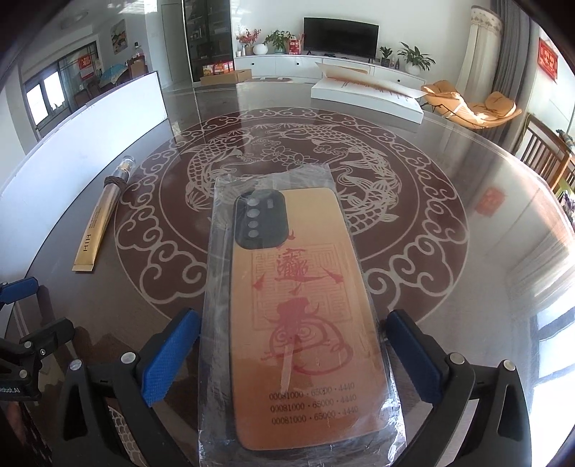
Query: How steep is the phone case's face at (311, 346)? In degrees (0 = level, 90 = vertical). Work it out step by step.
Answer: Normal (right, down, forward): x=-0.01, y=-0.65, z=-0.76
Up: x=-0.01, y=-0.63, z=-0.78
Result: 1°
